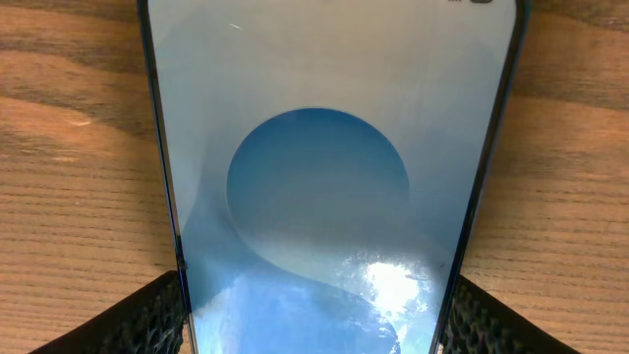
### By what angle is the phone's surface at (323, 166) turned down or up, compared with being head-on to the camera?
Down by 18 degrees.

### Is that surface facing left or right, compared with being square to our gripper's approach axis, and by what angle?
Left by 2 degrees.

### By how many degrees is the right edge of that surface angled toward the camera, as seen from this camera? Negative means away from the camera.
1

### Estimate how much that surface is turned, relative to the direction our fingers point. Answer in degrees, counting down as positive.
-6

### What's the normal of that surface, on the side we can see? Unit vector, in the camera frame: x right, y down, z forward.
[-0.04, 0.34, -0.94]

